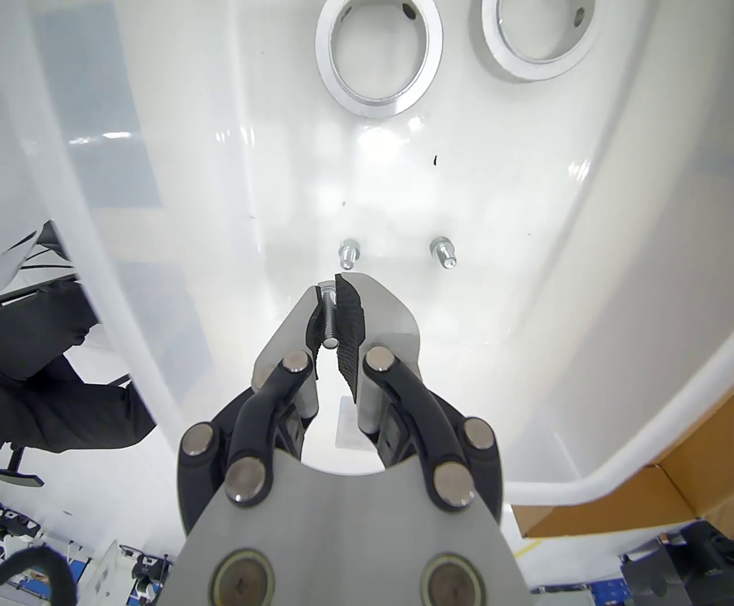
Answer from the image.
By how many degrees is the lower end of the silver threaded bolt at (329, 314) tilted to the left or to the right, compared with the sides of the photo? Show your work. Ends: lower (332, 349); upper (327, 280)
Result: Right by 4°.
